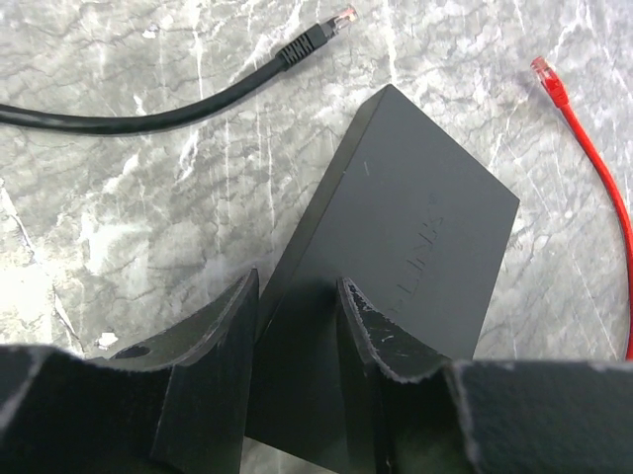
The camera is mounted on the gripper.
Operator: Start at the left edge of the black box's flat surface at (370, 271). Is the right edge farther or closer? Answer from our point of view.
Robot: Farther
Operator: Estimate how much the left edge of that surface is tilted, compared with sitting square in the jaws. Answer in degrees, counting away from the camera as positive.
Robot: -25
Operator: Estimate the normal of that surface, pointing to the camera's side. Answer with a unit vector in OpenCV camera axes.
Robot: x=0.42, y=-0.10, z=-0.90
